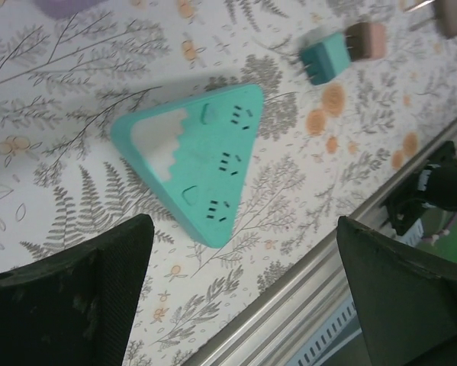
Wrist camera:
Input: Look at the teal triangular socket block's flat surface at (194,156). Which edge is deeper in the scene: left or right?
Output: right
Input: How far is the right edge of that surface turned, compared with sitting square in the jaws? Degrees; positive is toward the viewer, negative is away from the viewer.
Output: -43
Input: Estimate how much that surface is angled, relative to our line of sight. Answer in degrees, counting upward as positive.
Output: -5
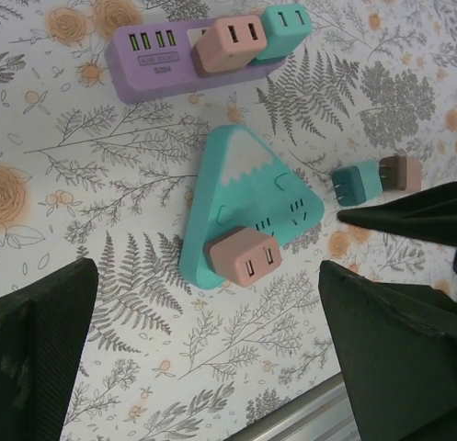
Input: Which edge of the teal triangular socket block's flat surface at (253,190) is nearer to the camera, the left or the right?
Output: left
